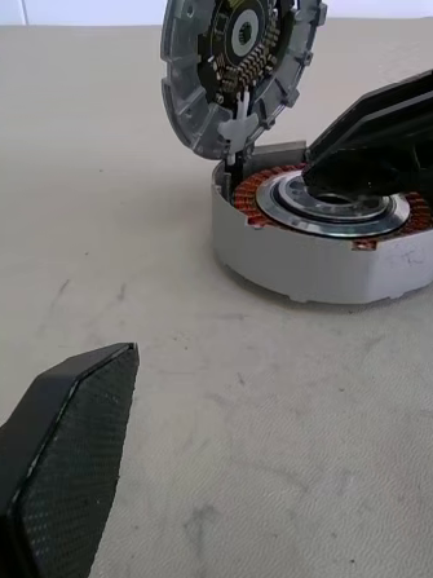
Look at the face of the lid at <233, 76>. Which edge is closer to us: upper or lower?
upper
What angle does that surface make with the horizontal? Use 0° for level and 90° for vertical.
87°
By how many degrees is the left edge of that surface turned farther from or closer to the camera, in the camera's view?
closer by 44°
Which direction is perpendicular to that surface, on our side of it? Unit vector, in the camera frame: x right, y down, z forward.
[0.67, 0.47, -0.58]
